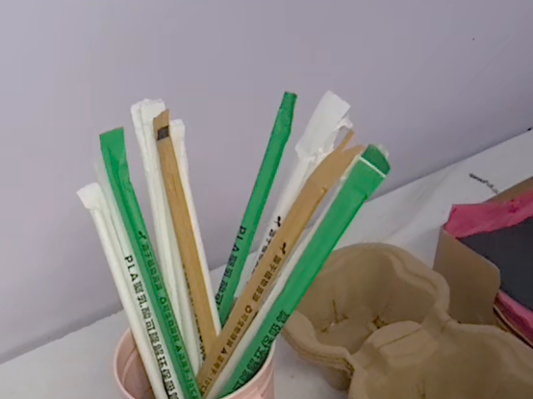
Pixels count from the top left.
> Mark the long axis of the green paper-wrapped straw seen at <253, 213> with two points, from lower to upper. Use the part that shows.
<216, 319> and <294, 93>
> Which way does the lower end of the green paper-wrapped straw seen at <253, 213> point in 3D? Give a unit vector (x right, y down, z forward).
[-0.31, 0.93, 0.20]
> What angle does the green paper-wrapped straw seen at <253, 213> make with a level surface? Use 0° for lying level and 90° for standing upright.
60 deg.
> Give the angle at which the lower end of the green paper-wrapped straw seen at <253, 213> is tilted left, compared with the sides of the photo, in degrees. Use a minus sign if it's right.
19
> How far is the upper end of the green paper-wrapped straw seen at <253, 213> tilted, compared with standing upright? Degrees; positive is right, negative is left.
26
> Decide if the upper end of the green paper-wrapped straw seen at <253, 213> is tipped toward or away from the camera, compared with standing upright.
Away from the camera.
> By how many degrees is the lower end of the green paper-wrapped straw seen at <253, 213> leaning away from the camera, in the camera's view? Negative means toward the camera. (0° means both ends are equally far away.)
13
